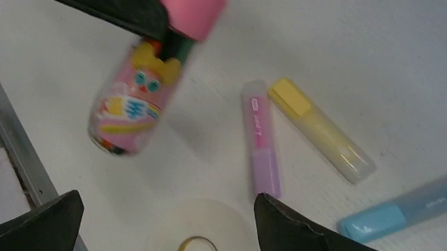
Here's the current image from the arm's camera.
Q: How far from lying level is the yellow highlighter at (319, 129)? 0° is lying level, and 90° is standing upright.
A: 3°
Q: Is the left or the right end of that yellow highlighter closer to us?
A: Right
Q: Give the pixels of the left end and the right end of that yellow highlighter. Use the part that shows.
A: (274, 84) and (367, 176)
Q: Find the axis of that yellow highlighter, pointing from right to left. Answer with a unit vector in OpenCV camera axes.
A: (-0.62, -0.70, 0.36)
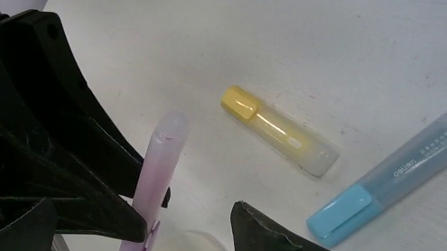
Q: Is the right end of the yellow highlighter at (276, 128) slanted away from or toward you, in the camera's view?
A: Toward
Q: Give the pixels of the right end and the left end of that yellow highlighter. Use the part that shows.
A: (330, 167) and (225, 92)
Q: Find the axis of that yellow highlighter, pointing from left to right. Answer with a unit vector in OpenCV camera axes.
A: (0.61, 0.50, -0.61)
